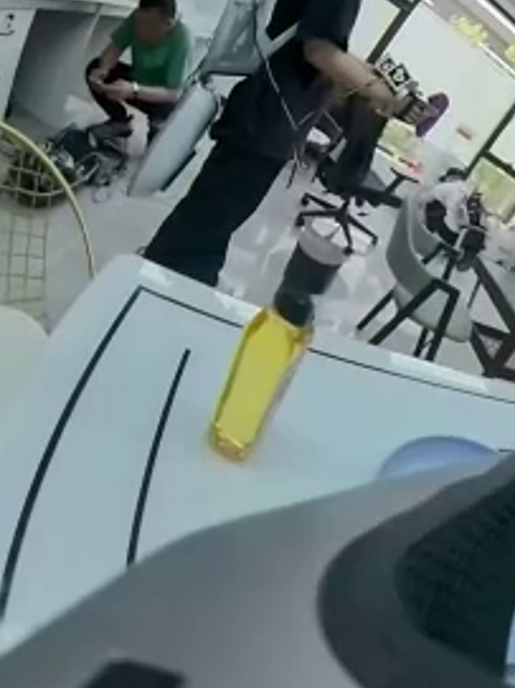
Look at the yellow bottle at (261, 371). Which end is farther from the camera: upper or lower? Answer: Lower
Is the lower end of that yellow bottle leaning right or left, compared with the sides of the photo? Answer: Left
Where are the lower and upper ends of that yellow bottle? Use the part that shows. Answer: (225, 456) and (301, 293)
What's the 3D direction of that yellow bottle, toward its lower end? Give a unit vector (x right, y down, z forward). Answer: x=-0.34, y=0.74, z=0.59
